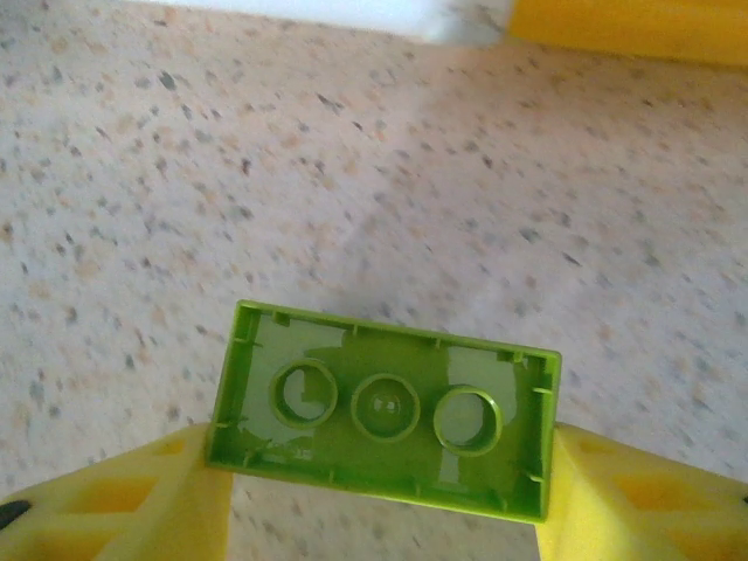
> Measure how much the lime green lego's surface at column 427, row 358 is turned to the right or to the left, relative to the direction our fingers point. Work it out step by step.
Normal (right, down, forward): x=0.00, y=-0.22, z=-0.98
Fingers: x=0.01, y=-0.43, z=0.90
Result: To the right by 1°
